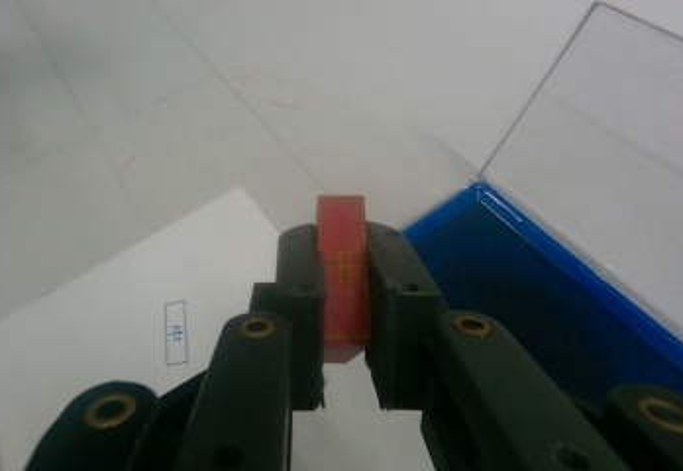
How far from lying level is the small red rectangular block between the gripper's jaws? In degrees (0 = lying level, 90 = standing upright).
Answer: 5°
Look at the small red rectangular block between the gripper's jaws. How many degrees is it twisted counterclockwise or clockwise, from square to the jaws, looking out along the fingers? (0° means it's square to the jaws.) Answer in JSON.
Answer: {"direction": "none", "degrees": 0}
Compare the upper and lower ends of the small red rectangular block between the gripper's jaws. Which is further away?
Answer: Upper
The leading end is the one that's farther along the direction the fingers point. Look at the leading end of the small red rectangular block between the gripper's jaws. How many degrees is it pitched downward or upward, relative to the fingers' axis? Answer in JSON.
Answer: {"direction": "up", "degrees": 46}
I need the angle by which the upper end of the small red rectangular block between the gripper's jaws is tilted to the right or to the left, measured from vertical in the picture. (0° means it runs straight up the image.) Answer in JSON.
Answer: {"direction": "left", "degrees": 3}
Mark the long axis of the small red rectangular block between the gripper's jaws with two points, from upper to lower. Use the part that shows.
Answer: <341, 194> and <349, 362>
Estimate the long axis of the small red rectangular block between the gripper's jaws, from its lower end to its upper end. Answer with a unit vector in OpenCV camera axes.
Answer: [-0.04, -0.89, 0.45]
